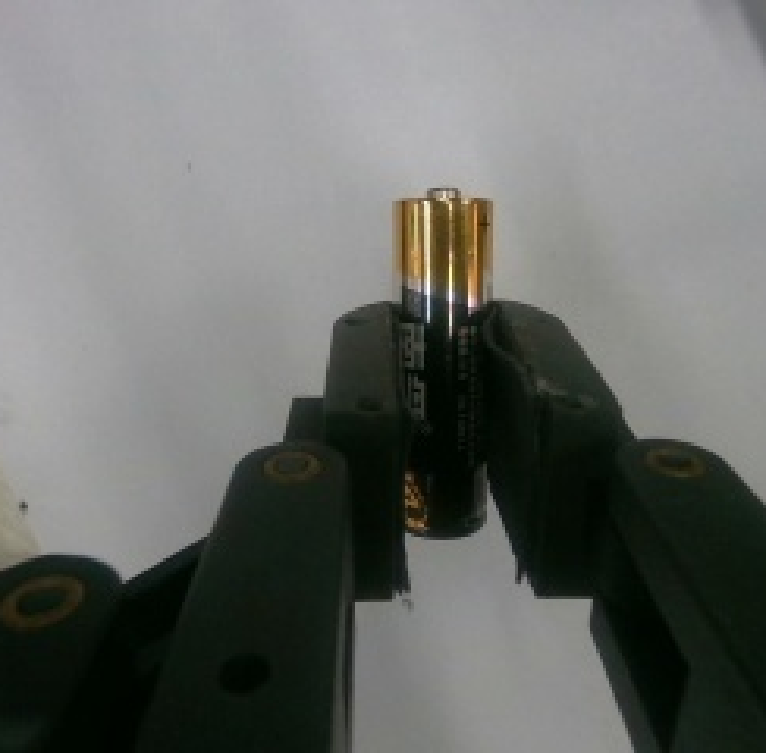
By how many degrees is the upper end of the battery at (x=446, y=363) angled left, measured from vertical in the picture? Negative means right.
0
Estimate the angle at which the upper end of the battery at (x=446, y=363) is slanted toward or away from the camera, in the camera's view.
Toward the camera by 21 degrees.
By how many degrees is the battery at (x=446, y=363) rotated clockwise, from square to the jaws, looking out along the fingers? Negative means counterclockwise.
-2
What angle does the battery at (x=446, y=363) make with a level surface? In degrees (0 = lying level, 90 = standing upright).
16 degrees.
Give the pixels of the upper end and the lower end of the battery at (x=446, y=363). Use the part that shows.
(x=446, y=189) and (x=447, y=535)
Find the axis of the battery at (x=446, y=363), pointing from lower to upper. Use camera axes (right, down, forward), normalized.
[-0.03, -0.94, -0.35]
